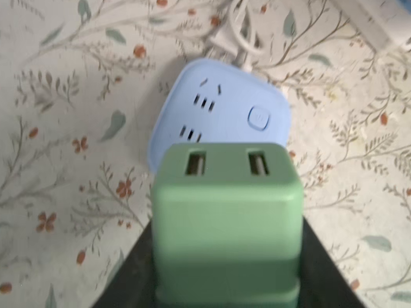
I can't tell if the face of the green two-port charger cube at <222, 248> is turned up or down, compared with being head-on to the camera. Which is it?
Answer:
down
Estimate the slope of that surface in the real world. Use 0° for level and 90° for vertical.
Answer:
29°
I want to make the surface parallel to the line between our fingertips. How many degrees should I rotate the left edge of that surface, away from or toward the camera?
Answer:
turn it 1° away from the camera
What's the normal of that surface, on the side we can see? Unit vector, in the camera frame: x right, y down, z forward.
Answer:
x=-0.04, y=0.43, z=-0.90
